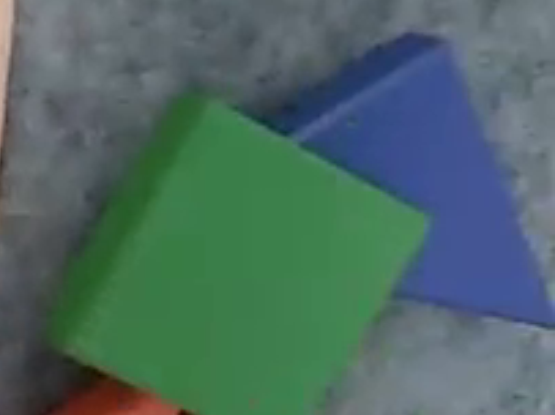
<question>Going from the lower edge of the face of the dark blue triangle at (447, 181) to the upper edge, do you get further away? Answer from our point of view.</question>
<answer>no</answer>
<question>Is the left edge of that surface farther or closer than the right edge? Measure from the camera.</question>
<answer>closer</answer>
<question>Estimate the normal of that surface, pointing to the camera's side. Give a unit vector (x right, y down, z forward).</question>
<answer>(0.57, 0.27, -0.78)</answer>
